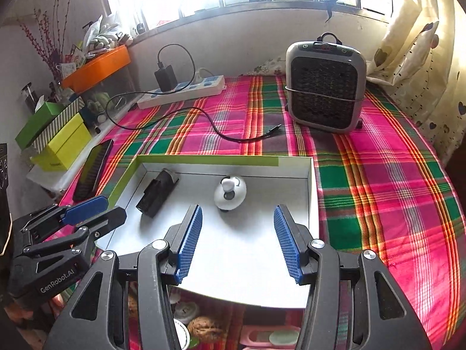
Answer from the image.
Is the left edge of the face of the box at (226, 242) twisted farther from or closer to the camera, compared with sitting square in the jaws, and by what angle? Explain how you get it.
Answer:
Normal (right, down, forward): x=-0.19, y=-0.63, z=-0.75
Line between the fingertips: x=1.00, y=0.00, z=-0.01
Result: Farther from the camera by 10°
